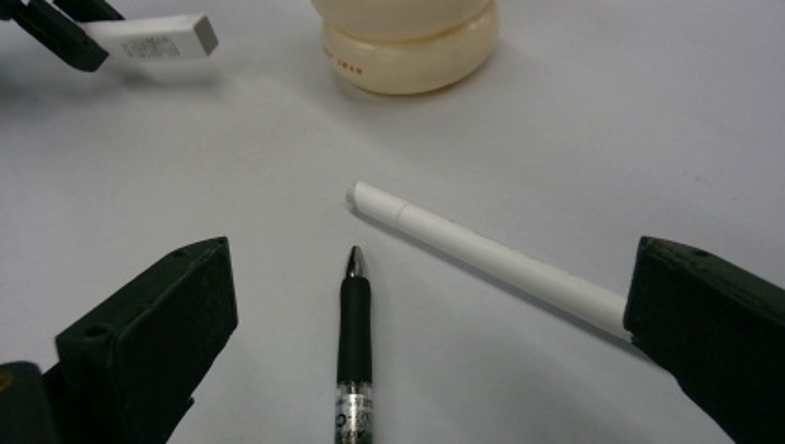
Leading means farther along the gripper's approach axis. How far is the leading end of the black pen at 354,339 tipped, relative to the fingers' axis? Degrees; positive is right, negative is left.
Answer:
-3
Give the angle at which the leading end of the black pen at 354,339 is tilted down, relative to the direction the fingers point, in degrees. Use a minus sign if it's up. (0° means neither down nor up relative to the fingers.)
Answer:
-34
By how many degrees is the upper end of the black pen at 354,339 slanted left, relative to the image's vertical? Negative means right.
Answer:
0
